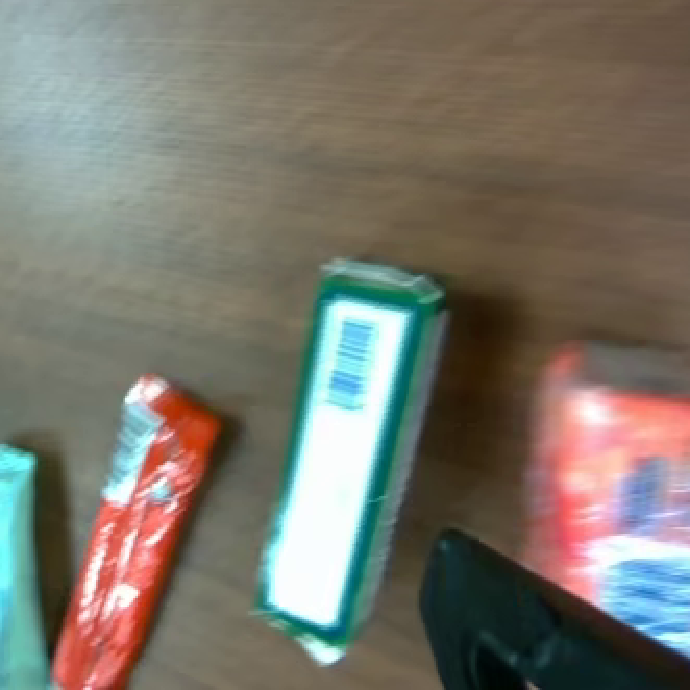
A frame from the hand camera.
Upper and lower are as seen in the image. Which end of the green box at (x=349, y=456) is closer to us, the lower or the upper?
Upper
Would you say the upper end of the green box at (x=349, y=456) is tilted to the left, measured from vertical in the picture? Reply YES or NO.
NO
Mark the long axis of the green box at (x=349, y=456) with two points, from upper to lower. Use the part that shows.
(x=390, y=267) and (x=304, y=656)
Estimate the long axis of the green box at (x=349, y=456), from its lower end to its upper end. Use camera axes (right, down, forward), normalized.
[0.19, -0.95, -0.23]
